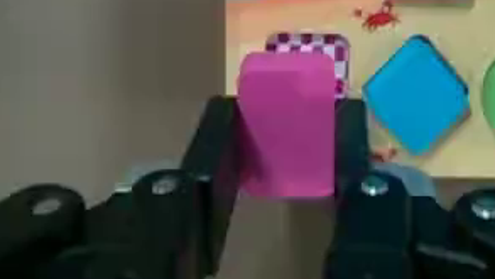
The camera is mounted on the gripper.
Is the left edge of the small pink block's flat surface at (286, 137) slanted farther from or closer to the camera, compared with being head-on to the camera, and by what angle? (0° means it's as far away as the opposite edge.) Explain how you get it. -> Normal (right, down, forward): [-0.06, 0.41, -0.91]
Result: Farther from the camera by 1 degree.
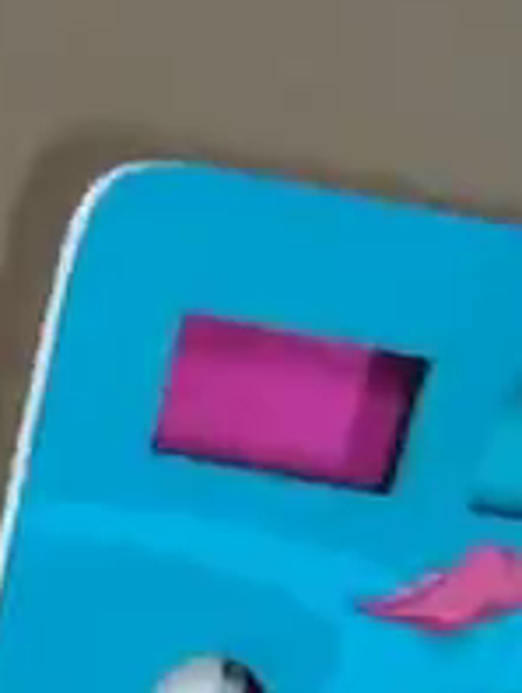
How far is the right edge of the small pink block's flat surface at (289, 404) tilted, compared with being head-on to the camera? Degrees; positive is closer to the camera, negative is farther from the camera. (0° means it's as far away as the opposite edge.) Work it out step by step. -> Normal (right, down, forward): [0.25, 0.11, -0.96]
Result: -16
